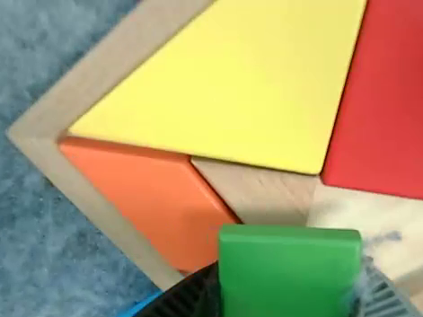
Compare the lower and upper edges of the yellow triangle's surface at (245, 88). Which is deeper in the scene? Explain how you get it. Normal (right, down, forward): [-0.13, 0.36, -0.92]
Result: the lower edge
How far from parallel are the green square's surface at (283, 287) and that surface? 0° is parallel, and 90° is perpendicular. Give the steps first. Normal (right, down, forward): [-0.24, 0.27, -0.93]
Other normal: [-0.13, 0.36, -0.92]
Result: 8 degrees
